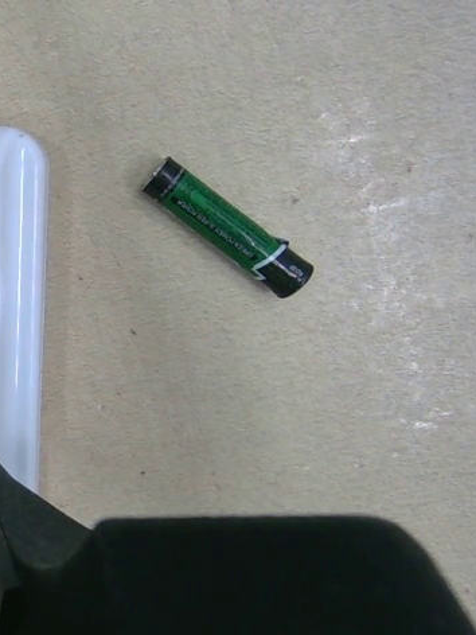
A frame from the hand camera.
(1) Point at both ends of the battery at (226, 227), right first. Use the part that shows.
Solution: (303, 285) and (153, 172)
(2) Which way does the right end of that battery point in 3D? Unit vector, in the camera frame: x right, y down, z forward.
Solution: (0.73, 0.62, 0.30)
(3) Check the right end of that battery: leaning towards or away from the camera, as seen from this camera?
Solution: away
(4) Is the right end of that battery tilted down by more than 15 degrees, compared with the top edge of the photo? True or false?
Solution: true
